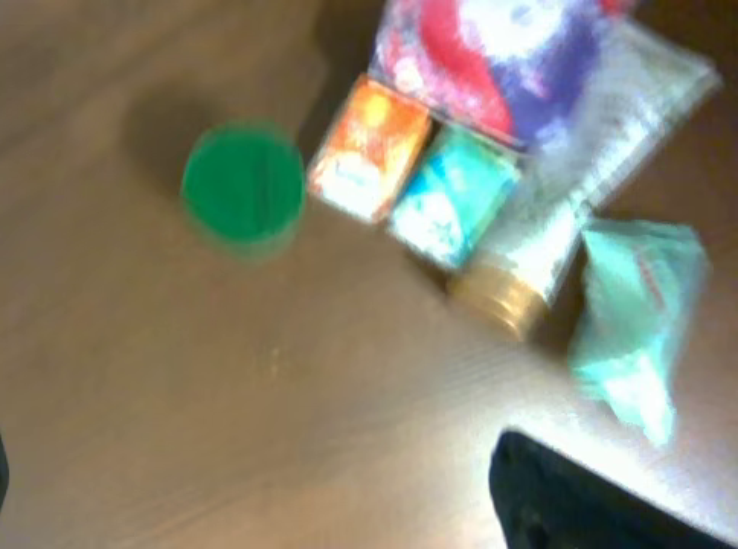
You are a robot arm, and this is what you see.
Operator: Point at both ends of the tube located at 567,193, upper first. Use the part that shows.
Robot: 683,36 and 477,316
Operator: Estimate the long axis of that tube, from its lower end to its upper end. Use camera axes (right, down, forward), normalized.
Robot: (0.58, -0.80, 0.17)
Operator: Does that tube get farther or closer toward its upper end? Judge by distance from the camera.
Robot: Farther.
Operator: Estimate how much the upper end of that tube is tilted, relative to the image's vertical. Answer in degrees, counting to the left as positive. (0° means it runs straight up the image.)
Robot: -36
